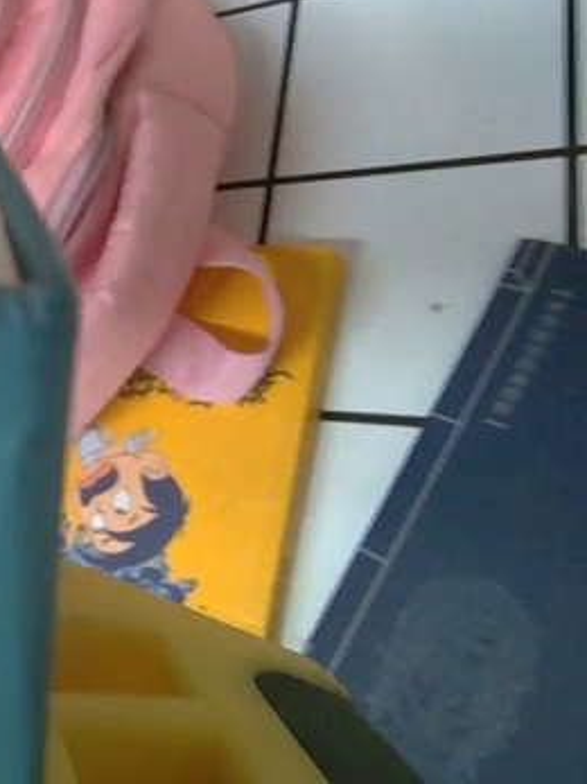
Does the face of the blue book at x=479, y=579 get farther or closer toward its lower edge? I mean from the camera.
closer
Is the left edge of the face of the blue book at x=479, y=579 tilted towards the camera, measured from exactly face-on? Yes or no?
no
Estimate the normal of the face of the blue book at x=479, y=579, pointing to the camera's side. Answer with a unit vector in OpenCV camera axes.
[-0.30, -0.38, -0.87]
